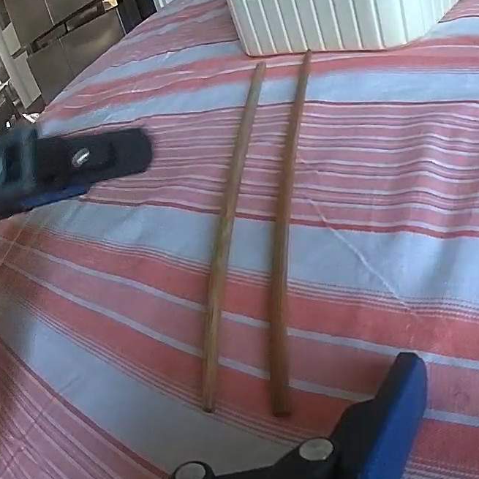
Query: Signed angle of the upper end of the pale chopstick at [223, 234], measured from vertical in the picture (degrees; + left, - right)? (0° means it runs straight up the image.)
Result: -9
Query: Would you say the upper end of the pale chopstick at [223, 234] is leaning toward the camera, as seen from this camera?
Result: nope
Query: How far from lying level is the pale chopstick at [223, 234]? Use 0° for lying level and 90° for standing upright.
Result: 0°
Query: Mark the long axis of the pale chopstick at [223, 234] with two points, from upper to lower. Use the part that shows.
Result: [265, 61] and [211, 411]
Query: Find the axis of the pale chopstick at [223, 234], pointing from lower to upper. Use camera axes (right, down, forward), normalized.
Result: x=0.09, y=-0.73, z=0.67
